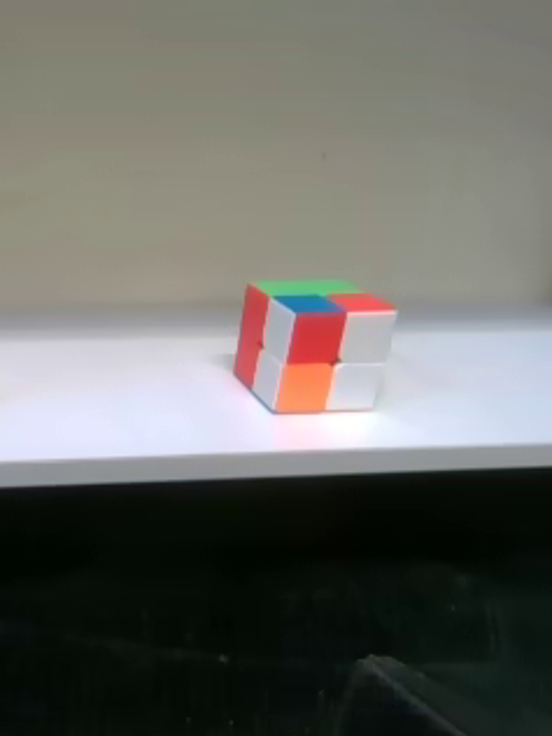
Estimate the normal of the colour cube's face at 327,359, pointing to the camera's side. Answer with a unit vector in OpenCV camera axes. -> x=0.41, y=0.44, z=-0.80
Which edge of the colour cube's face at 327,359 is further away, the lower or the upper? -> lower
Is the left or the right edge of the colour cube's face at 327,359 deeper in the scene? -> right
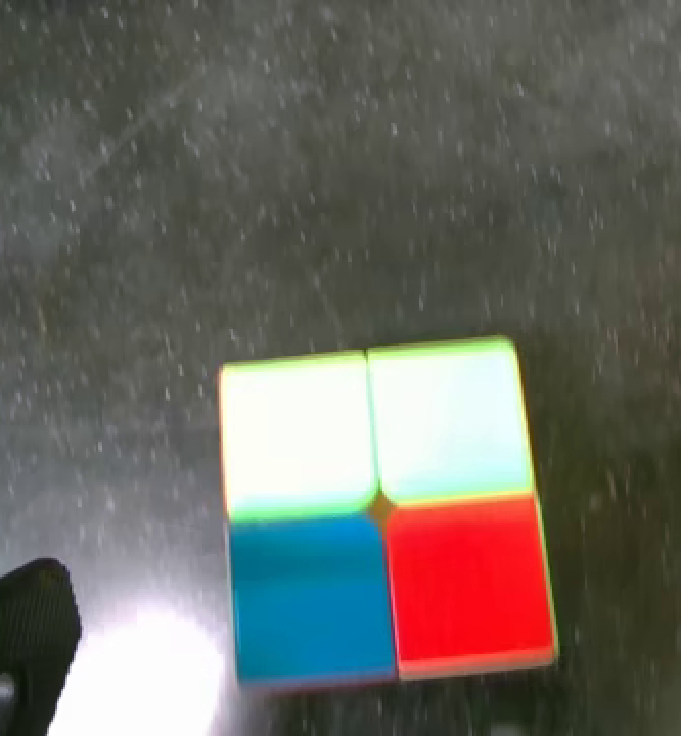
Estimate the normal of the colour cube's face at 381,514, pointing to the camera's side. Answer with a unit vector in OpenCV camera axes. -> x=-0.09, y=-0.22, z=-0.97
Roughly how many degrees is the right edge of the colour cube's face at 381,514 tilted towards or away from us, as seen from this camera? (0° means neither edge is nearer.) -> towards by 2°
